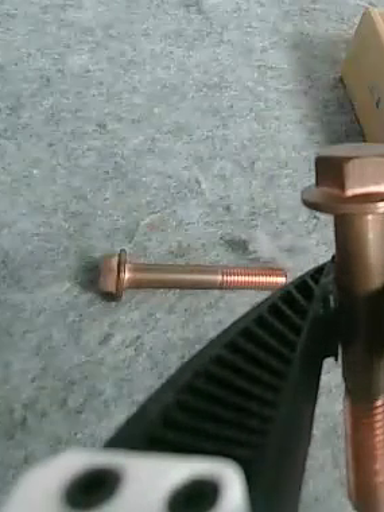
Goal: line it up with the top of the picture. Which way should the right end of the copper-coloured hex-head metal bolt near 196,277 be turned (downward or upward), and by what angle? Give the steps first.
Ends: right 285,280; left 99,273
Result: turn it upward by 2°

